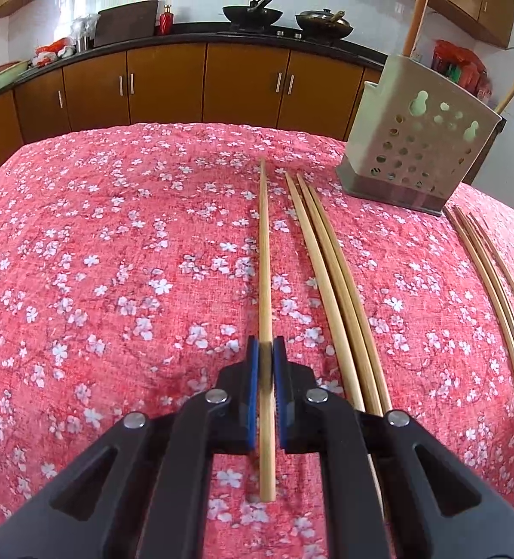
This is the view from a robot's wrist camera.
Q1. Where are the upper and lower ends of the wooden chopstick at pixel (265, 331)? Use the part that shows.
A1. (262, 158) and (268, 501)

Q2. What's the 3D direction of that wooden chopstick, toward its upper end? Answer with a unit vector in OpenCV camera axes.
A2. x=0.01, y=-0.79, z=0.62

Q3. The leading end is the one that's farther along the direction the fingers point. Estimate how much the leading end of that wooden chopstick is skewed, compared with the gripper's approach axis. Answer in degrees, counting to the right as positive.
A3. -1

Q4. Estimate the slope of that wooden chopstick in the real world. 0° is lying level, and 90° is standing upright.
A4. 1 degree

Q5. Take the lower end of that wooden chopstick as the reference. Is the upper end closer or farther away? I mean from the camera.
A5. farther away

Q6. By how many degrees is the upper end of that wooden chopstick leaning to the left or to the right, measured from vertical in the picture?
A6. 1 degree to the left

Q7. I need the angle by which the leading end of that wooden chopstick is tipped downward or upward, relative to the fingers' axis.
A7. 37 degrees upward

